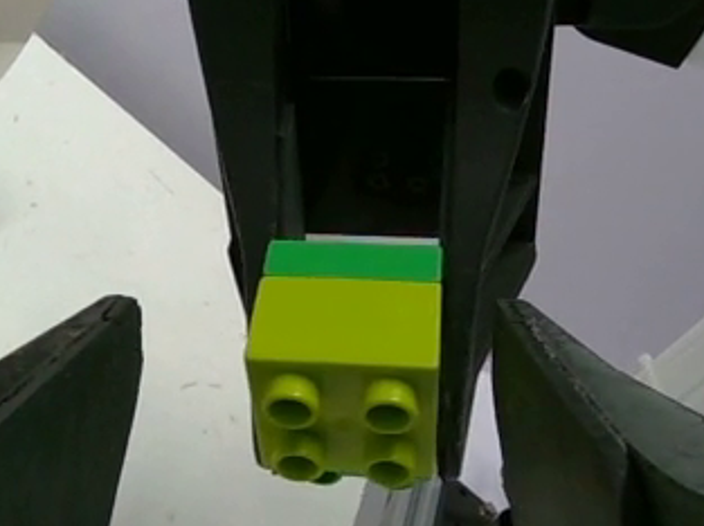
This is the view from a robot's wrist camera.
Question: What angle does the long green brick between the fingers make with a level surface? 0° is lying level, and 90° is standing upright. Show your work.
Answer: Ends: right column 442, row 264; left column 267, row 257
Axis, left to right (right, down, forward): [1.00, 0.04, -0.07]
Up: [0.63, -0.65, -0.43]
Result: 39°

